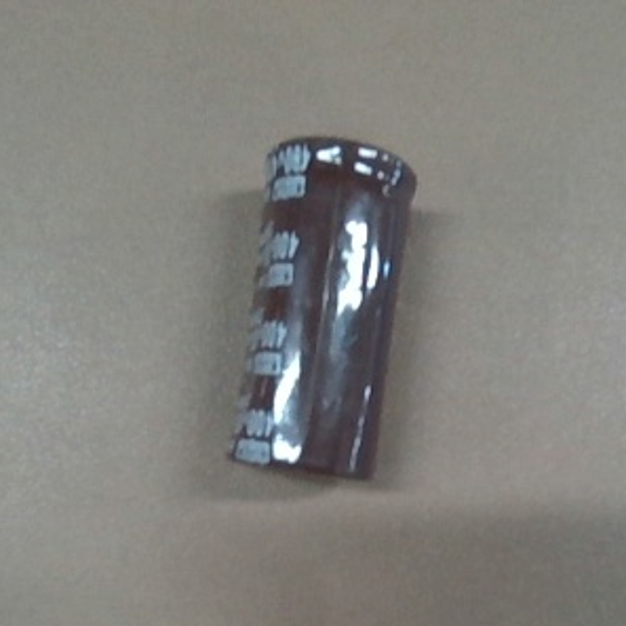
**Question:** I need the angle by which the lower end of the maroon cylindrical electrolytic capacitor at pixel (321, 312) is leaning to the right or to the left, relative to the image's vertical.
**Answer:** 8 degrees to the left

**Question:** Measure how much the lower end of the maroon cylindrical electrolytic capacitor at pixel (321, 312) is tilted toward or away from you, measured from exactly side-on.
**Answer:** 12 degrees toward me

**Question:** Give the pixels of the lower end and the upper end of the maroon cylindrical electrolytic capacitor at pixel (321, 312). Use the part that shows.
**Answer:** (300, 471) and (344, 140)

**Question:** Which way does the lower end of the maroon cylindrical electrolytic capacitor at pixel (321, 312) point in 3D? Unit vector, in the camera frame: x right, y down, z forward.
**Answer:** (-0.14, 0.97, -0.19)

